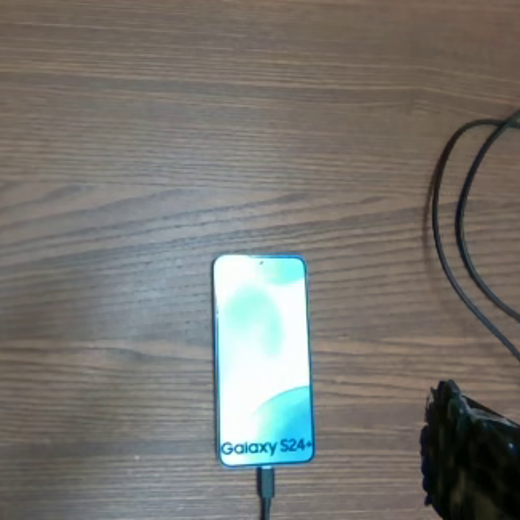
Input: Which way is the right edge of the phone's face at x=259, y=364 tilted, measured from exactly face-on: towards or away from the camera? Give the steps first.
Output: Normal (right, down, forward): (0.28, -0.11, -0.95)
Result: away
